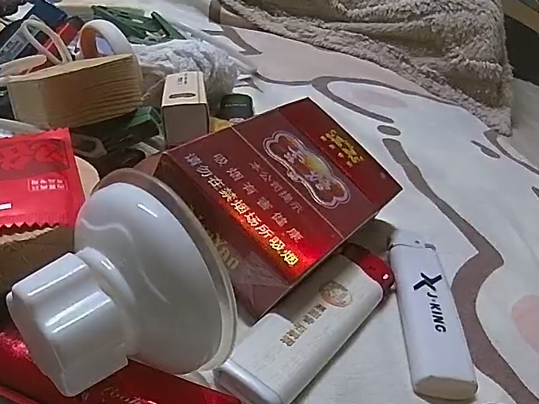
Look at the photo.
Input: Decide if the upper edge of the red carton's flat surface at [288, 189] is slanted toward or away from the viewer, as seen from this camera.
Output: away from the viewer
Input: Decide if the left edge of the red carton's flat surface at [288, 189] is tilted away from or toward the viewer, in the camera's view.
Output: toward the viewer
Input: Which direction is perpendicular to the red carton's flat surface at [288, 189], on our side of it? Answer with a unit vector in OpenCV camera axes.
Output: [0.46, -0.61, -0.64]
